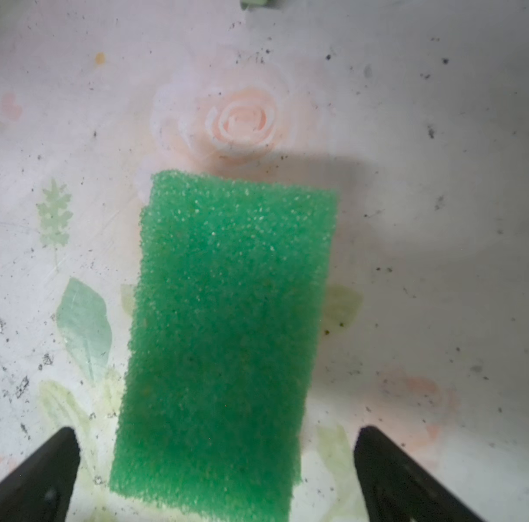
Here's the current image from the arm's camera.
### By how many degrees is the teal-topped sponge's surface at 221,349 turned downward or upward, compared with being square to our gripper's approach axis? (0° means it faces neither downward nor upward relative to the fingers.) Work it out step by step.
Normal (right, down, forward): (-0.01, -0.07, -1.00)
Fingers: (-0.15, -0.41, 0.90)
Result: 28 deg upward

